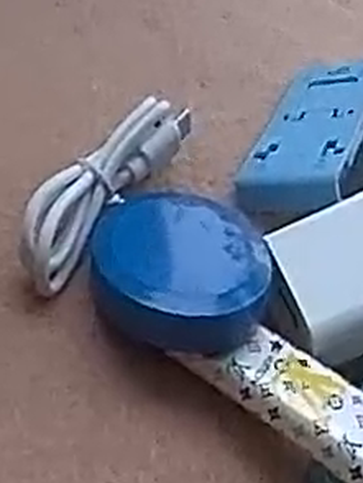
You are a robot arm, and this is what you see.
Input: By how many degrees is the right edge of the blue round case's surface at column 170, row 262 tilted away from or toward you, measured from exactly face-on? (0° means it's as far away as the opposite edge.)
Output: 9 degrees away from me
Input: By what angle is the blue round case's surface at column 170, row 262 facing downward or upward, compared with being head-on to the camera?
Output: 49 degrees upward
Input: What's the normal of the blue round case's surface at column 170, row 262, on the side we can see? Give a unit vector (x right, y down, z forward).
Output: [0.11, -0.76, -0.64]
